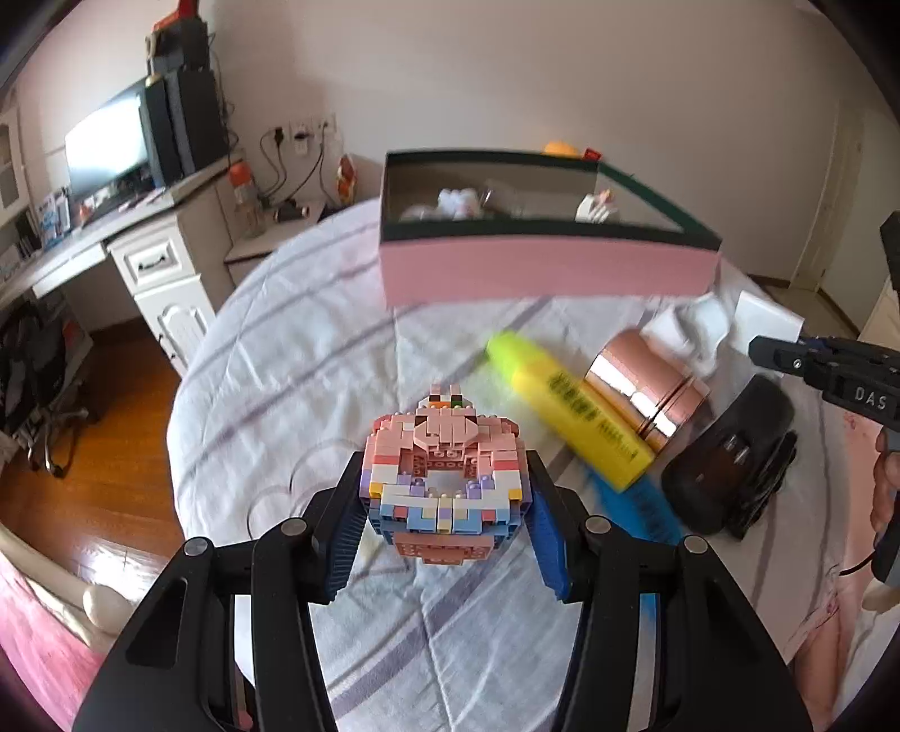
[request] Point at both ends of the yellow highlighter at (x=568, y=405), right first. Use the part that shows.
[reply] (x=639, y=477) and (x=493, y=336)
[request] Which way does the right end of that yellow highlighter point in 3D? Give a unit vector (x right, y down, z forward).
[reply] x=0.50, y=0.58, z=-0.64
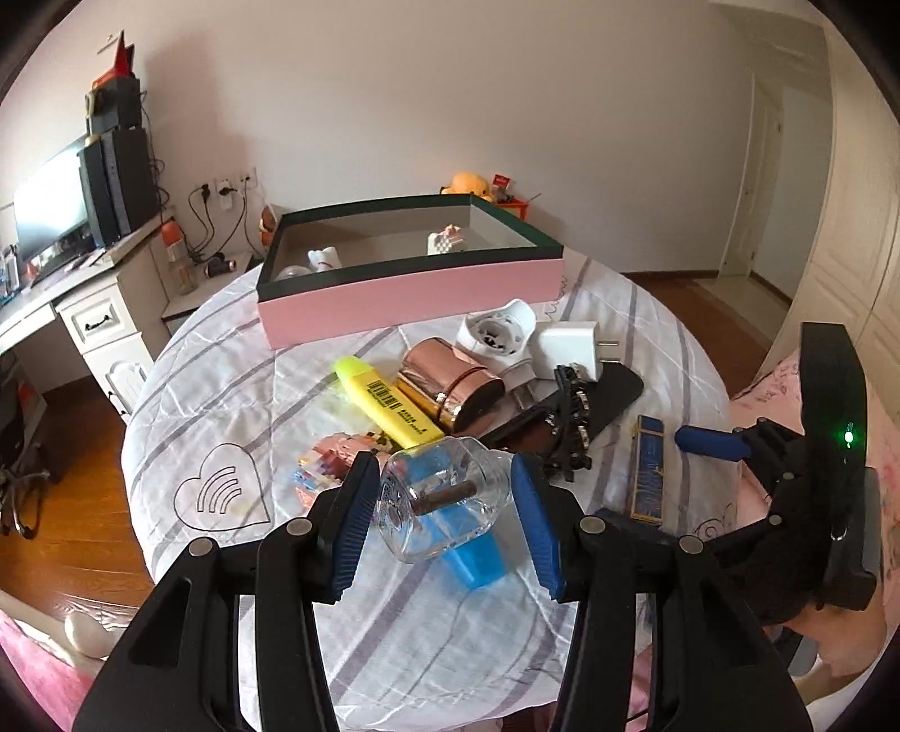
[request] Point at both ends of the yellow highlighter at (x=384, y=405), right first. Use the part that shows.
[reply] (x=431, y=450) and (x=338, y=358)
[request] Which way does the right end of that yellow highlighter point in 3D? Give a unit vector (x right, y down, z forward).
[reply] x=0.65, y=0.45, z=-0.61
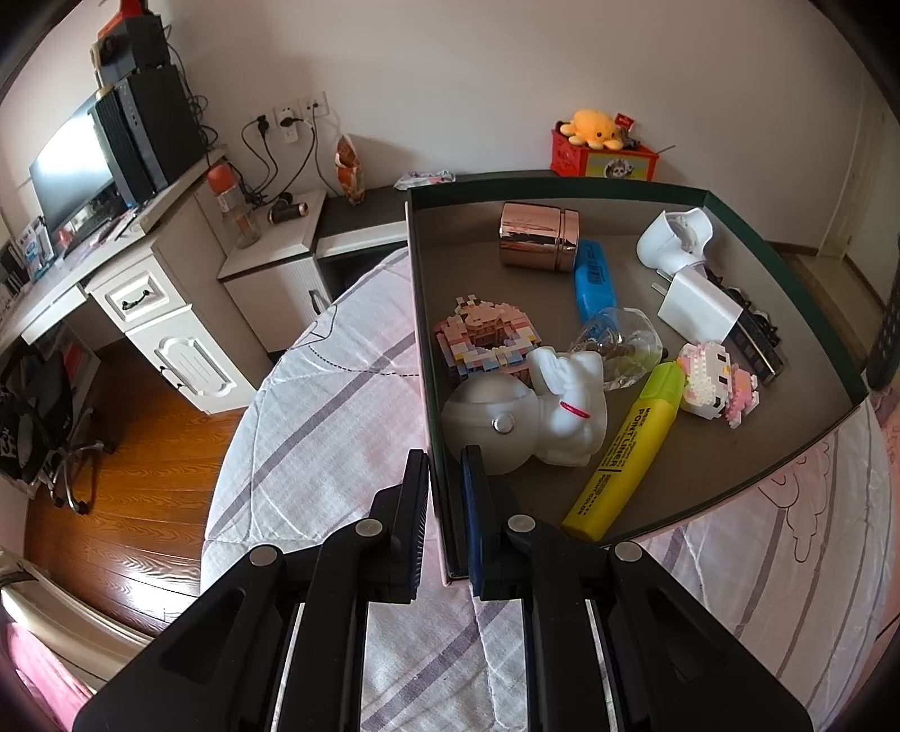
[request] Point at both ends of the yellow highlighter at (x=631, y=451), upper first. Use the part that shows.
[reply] (x=677, y=361) and (x=575, y=536)
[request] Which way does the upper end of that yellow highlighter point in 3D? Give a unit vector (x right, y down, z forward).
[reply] x=0.66, y=-0.67, z=0.32
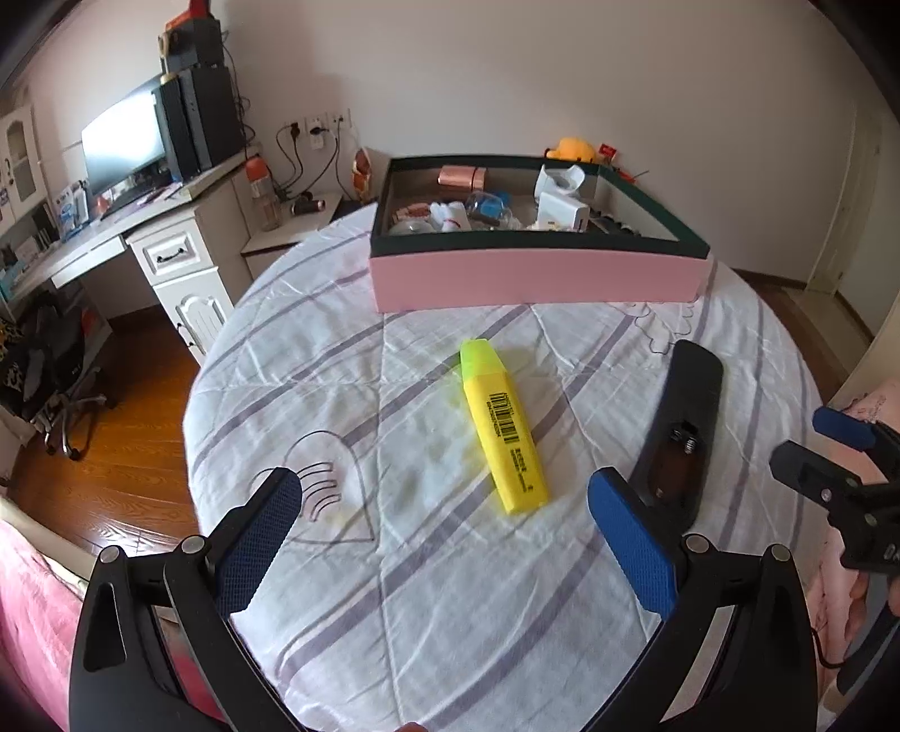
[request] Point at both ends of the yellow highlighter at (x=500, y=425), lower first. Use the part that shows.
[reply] (x=528, y=511) and (x=470, y=339)
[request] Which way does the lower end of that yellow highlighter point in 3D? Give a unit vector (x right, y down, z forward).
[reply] x=0.22, y=0.76, z=-0.61
